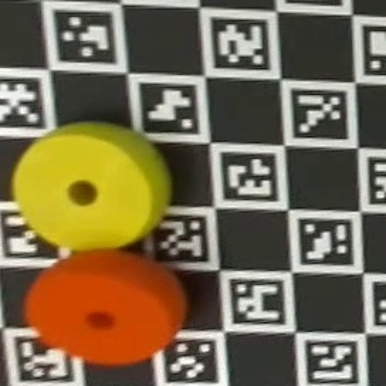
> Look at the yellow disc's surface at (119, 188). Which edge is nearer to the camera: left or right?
right
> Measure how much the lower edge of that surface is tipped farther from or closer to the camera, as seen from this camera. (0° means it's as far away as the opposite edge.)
24° farther
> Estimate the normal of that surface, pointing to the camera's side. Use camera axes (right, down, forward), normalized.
[-0.46, 0.36, -0.81]
